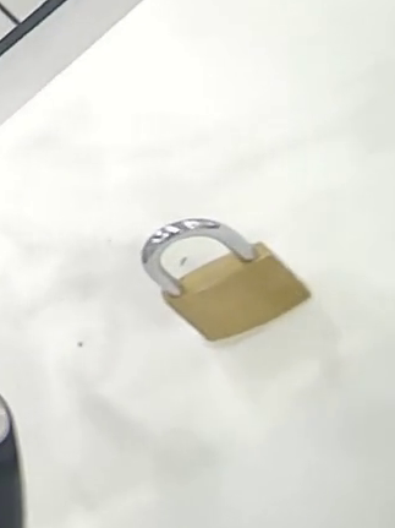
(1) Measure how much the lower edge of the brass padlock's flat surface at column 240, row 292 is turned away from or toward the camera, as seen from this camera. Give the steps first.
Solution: Normal (right, down, forward): [0.20, 0.62, -0.76]
Result: 41° away from the camera
